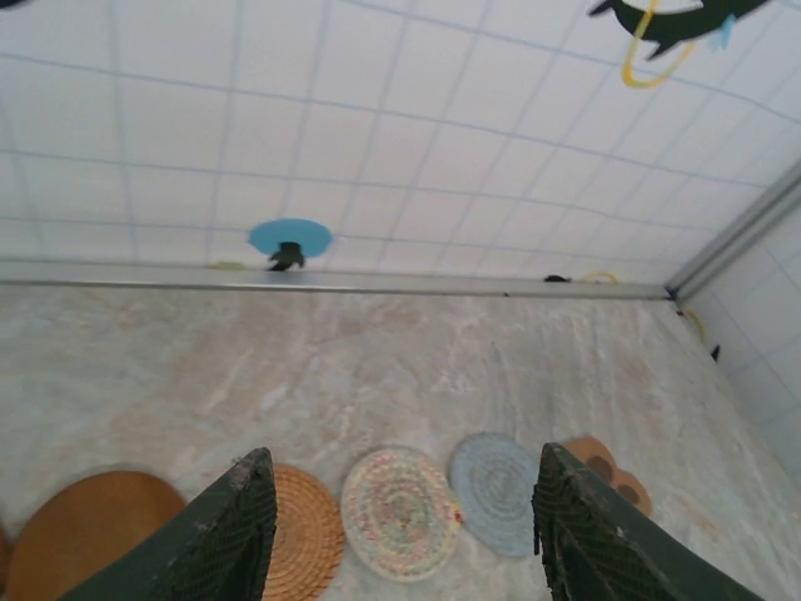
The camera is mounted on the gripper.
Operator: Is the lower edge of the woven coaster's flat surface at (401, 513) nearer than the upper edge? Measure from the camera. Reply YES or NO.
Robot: YES
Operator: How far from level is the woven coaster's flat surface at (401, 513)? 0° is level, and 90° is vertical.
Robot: 1°
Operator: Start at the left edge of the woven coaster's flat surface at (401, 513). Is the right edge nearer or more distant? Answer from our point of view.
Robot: more distant
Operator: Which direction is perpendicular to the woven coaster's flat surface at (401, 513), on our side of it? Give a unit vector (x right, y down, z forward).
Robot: (0.33, -0.63, -0.70)
